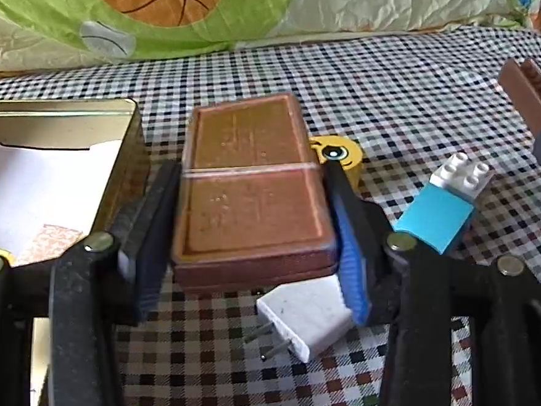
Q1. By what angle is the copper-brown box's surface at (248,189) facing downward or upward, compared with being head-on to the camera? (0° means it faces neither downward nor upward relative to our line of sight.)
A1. upward by 42 degrees

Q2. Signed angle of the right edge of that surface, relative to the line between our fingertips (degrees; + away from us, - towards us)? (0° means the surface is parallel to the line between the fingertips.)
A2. -7

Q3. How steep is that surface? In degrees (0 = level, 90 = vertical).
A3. 7 degrees

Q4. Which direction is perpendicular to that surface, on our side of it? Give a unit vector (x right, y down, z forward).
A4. x=-0.07, y=-0.64, z=-0.77

